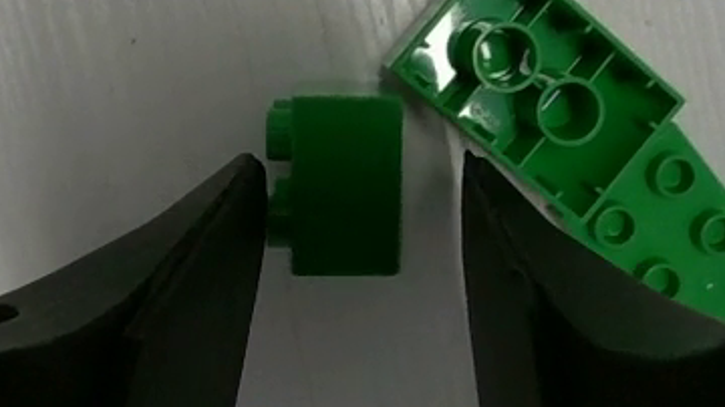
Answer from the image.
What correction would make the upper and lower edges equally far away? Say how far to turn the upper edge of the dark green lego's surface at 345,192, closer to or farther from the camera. turn it 13° farther from the camera
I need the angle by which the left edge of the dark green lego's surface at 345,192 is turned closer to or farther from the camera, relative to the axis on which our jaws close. 4° closer
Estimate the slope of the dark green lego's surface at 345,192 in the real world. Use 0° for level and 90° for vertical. 1°
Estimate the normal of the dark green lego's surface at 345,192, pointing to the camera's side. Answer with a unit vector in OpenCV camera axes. [0.02, 0.24, -0.97]
